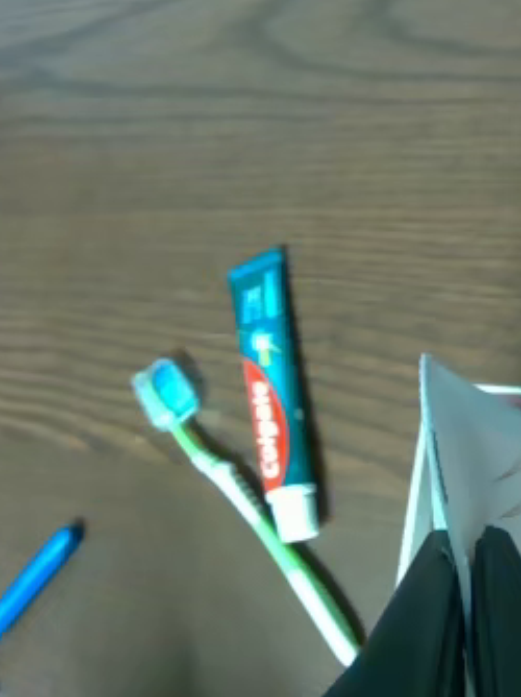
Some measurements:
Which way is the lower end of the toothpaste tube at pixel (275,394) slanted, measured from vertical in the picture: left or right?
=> Right.
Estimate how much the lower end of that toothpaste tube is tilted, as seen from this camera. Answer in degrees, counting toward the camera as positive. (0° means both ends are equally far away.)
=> 20
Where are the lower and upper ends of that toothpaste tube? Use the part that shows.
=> (299,540) and (252,250)
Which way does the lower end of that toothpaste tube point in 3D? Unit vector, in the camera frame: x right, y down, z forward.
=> x=0.14, y=0.91, z=-0.39
